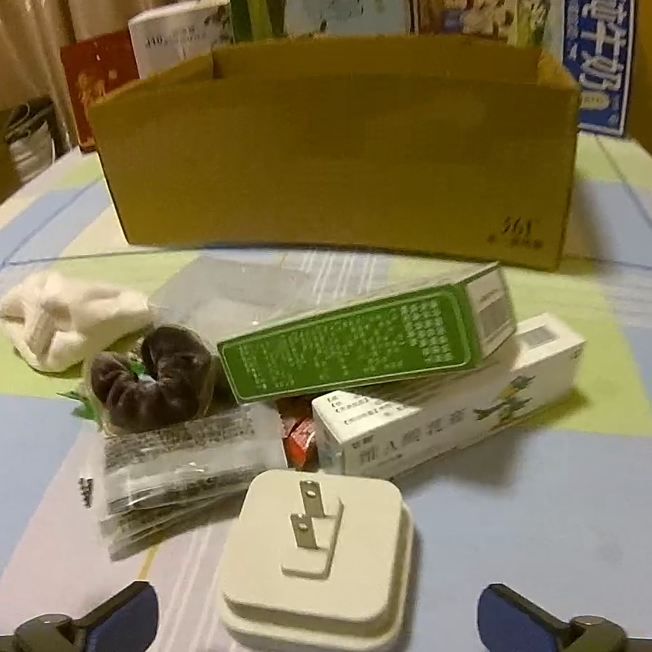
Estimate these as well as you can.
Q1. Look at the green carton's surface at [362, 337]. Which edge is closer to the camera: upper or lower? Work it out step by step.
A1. Normal (right, down, forward): (-0.41, 0.23, -0.89)
Result: The upper edge

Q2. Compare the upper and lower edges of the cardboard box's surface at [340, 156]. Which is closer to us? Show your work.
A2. Normal (right, down, forward): (-0.26, 0.61, -0.75)
Result: The upper edge

